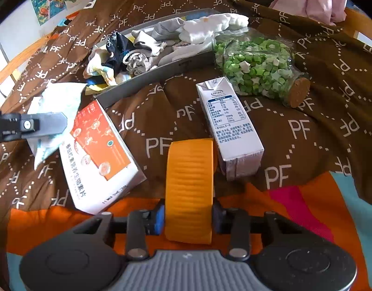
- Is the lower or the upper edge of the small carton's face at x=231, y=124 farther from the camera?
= The upper edge
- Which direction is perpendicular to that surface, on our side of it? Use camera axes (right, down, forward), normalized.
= [-0.23, -0.53, -0.81]
